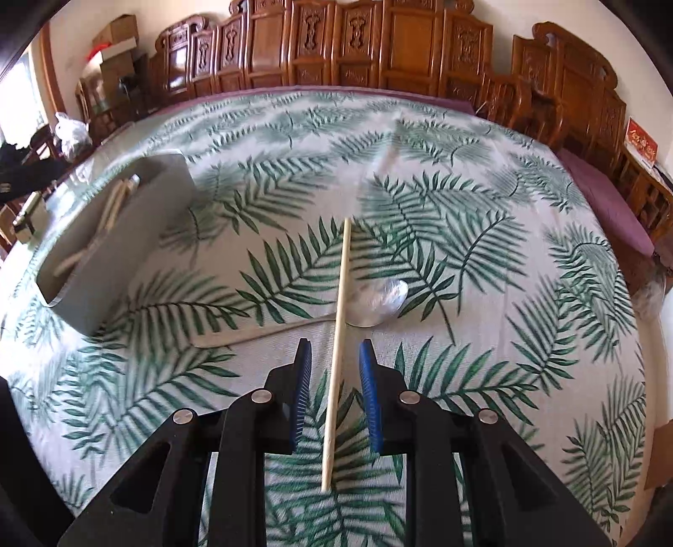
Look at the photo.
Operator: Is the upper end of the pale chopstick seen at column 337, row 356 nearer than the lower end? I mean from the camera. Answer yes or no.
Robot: no
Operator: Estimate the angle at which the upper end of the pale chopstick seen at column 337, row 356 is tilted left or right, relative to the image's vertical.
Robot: right by 5°
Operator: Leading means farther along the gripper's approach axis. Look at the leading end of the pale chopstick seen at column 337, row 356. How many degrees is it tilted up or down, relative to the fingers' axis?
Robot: up by 42°
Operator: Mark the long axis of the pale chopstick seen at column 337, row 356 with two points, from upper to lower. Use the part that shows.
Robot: column 348, row 218 and column 324, row 491
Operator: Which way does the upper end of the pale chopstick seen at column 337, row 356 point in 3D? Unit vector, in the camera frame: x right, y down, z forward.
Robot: [0.08, -0.81, 0.58]
